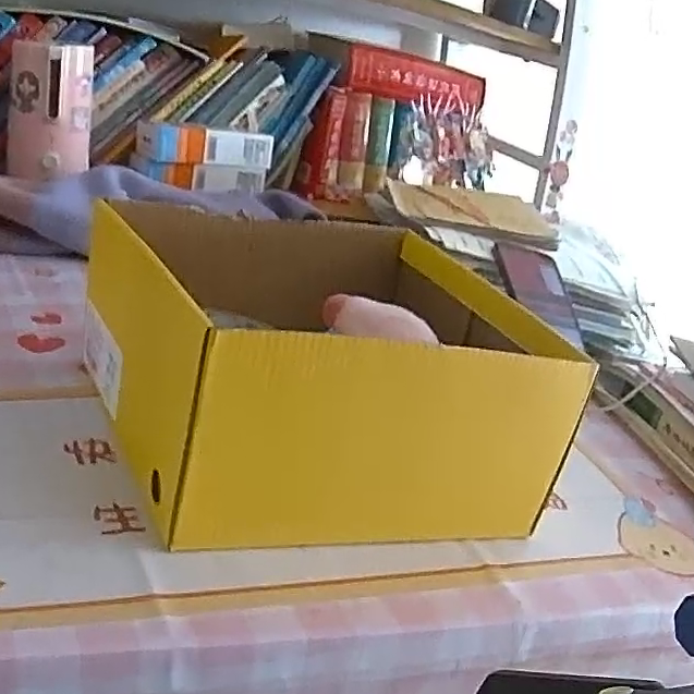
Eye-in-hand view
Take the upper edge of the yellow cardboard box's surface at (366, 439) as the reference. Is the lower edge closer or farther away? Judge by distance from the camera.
Farther away.

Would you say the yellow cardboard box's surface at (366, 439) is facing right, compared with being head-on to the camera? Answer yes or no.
Yes.

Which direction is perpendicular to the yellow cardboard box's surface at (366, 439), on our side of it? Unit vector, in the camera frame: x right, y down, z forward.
[0.45, 0.44, -0.78]

